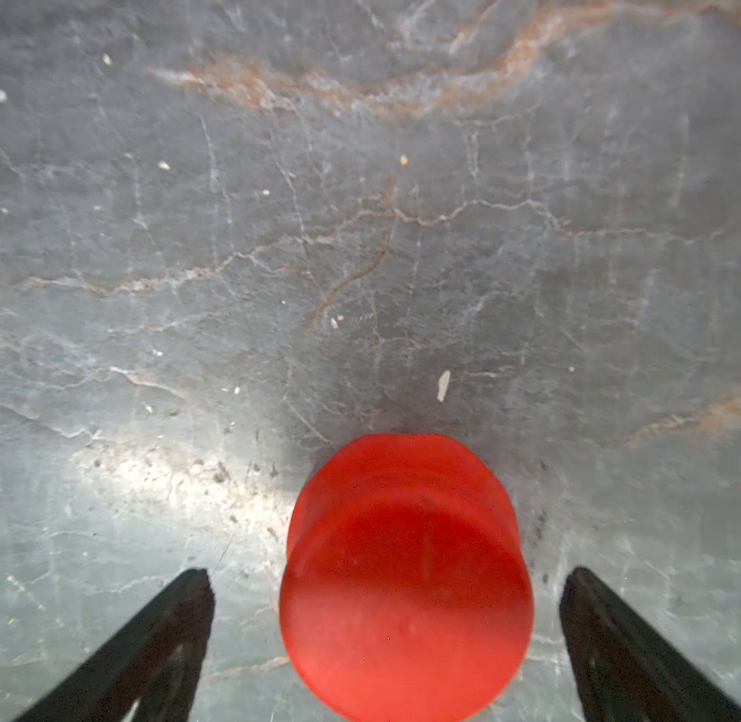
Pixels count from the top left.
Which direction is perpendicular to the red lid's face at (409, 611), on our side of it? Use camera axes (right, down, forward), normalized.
[-0.03, 0.16, -0.99]
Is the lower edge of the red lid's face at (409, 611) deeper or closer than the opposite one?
deeper
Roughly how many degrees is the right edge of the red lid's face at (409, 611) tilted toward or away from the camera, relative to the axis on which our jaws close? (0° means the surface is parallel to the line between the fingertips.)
away by 1 degree
